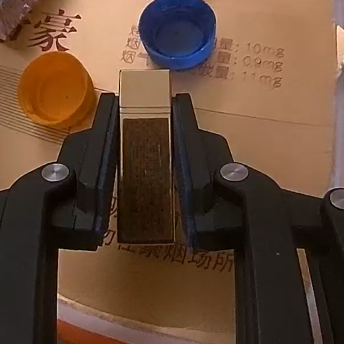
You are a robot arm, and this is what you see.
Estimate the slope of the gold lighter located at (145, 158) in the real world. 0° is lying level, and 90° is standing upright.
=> 3°
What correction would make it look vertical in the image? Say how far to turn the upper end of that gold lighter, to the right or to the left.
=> turn it to the right by 2°
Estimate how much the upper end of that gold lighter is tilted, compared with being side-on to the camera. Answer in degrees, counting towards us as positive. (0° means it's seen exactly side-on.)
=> -12
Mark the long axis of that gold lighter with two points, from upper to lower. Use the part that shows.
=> (141, 69) and (149, 246)
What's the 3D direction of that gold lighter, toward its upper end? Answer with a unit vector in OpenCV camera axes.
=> (-0.07, -0.99, 0.15)
